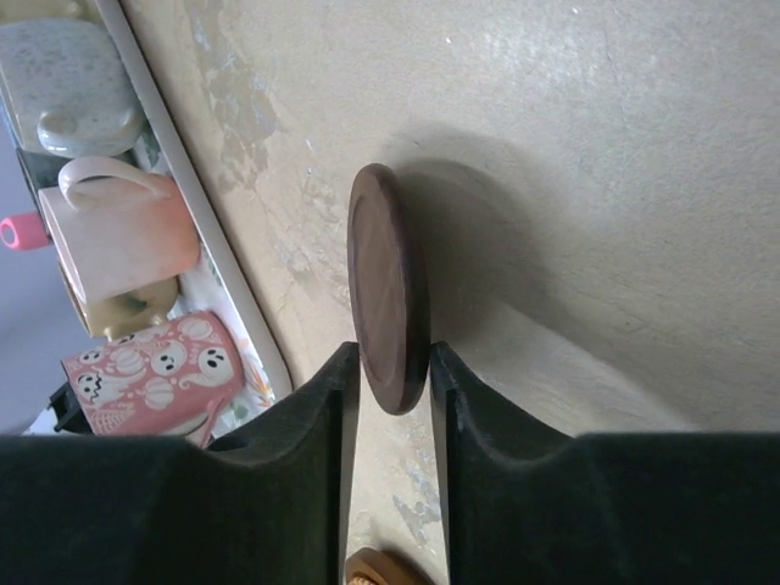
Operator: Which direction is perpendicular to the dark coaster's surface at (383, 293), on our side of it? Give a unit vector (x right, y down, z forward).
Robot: (-0.94, 0.09, -0.33)
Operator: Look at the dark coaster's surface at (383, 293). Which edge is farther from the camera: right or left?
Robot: The left edge.
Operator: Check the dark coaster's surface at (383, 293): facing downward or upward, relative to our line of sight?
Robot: Down.
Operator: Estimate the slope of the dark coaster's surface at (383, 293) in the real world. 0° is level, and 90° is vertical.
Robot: 21 deg.
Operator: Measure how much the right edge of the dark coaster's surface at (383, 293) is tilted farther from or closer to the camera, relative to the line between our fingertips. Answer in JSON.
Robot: {"direction": "closer", "degrees": 69}
